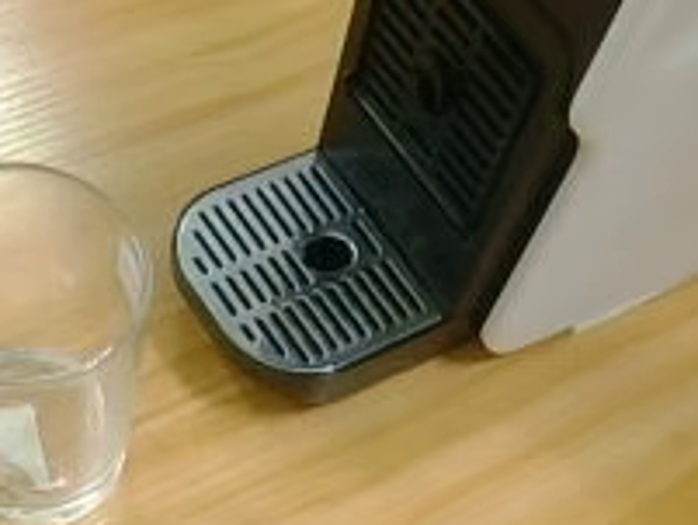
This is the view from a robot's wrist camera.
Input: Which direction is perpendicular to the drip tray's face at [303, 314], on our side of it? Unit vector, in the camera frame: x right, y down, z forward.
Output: x=0.23, y=-0.65, z=-0.72
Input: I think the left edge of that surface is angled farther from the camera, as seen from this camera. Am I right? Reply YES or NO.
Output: NO
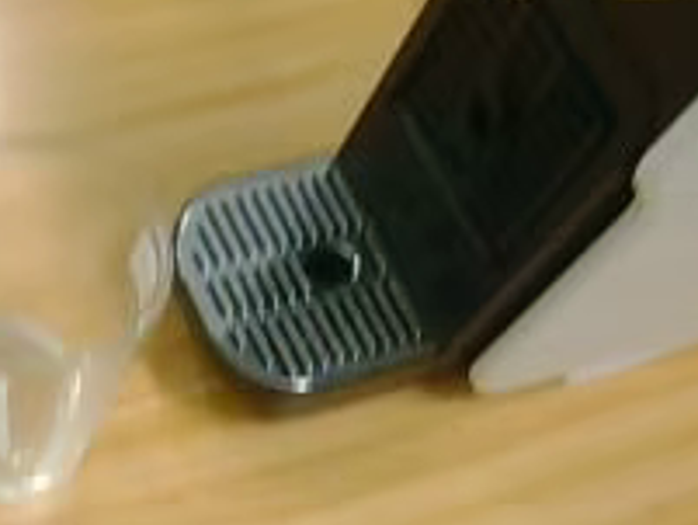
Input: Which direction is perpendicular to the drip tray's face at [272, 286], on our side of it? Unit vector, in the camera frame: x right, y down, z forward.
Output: x=0.41, y=-0.58, z=-0.71
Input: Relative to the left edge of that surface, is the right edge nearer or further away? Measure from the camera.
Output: Further away
